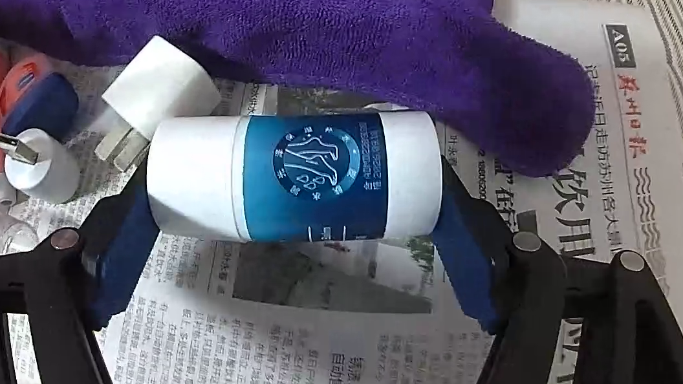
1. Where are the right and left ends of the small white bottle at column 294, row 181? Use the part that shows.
column 441, row 174 and column 147, row 177
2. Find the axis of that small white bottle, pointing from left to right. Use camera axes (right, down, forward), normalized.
[1.00, -0.03, 0.05]
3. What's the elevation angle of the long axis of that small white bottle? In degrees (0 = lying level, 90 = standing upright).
2°
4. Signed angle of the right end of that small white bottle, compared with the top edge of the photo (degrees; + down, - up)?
-1
